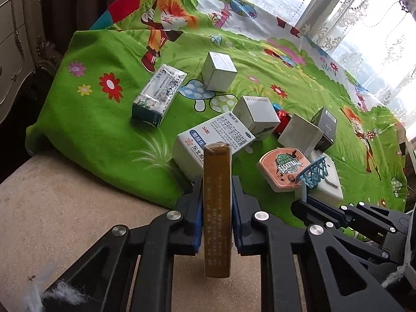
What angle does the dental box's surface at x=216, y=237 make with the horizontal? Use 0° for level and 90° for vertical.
29 degrees.
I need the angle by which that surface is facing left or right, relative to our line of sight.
0 degrees.
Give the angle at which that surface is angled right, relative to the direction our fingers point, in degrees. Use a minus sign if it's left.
-1
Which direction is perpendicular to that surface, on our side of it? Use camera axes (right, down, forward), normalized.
[-0.04, -0.15, -0.99]
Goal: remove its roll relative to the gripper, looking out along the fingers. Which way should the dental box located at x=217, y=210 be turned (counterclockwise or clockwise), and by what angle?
Turn it clockwise by 1 degree.
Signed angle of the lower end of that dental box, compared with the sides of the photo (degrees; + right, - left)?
0
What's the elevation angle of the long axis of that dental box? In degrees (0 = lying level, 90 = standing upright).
21 degrees.
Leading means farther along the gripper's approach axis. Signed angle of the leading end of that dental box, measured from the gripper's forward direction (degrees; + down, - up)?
-61
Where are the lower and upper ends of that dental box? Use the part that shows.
x=217, y=277 and x=216, y=142
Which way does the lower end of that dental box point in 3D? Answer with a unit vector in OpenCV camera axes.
[0.00, 0.99, -0.12]
